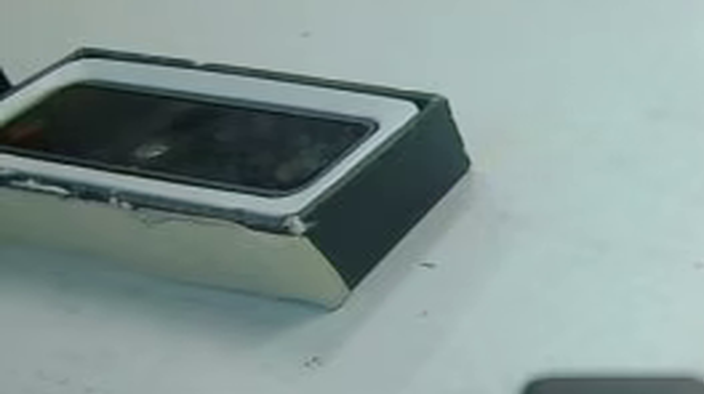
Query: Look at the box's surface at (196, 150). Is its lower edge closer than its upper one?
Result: yes
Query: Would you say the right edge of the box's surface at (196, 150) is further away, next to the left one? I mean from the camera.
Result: no
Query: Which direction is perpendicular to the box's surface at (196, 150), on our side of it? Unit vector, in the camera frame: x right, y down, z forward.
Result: x=-0.34, y=-0.77, z=-0.53
